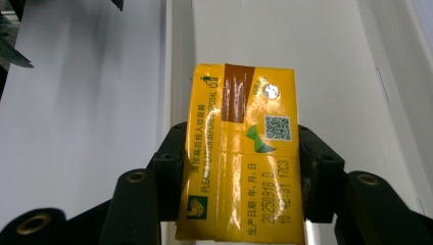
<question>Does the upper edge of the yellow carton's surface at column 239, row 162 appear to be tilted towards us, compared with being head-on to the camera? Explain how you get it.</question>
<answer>Normal (right, down, forward): x=-0.01, y=-0.36, z=-0.93
Result: nope</answer>
